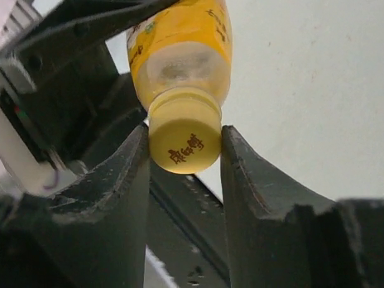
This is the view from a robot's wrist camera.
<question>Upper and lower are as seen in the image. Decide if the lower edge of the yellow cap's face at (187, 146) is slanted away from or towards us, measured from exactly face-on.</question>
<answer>Away</answer>
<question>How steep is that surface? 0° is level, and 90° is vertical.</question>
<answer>47 degrees</answer>
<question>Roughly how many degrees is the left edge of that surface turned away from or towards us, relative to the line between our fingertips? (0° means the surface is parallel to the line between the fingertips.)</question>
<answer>0 degrees</answer>
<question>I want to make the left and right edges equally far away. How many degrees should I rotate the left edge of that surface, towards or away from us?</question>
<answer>0 degrees</answer>
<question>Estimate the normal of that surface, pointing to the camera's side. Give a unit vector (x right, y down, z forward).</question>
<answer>x=0.01, y=0.59, z=-0.81</answer>
